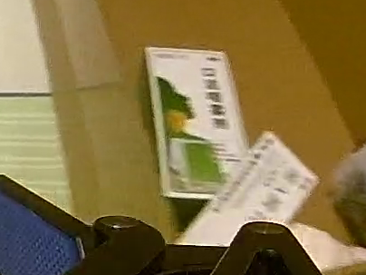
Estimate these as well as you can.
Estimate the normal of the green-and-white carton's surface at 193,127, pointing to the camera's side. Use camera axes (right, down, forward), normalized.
(0.26, -0.65, -0.72)
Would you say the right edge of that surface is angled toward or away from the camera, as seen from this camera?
away from the camera
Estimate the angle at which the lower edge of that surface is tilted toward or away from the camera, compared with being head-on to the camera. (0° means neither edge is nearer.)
43° toward the camera
